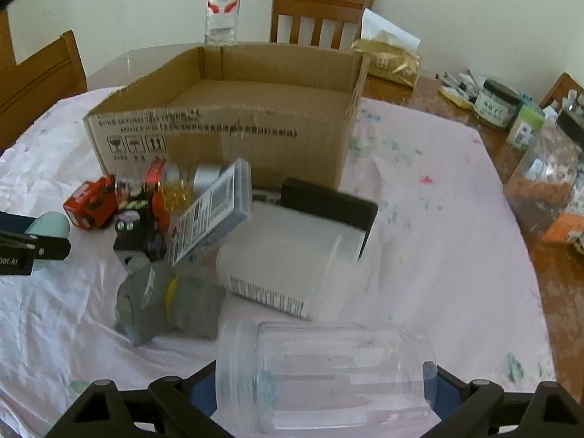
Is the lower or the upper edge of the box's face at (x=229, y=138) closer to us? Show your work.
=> Normal (right, down, forward): [-0.20, 0.68, -0.70]
Result: the upper edge
